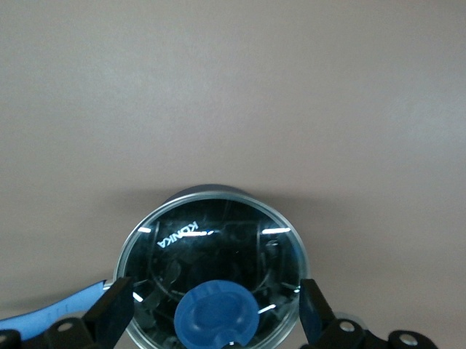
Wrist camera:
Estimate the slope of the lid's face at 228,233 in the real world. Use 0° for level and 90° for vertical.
2 degrees
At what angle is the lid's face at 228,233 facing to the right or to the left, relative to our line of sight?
To the right by 4 degrees
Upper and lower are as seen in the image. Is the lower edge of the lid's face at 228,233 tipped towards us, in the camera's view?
No
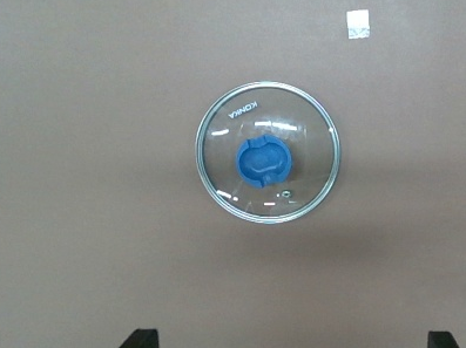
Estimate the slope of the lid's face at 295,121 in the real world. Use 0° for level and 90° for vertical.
0 degrees
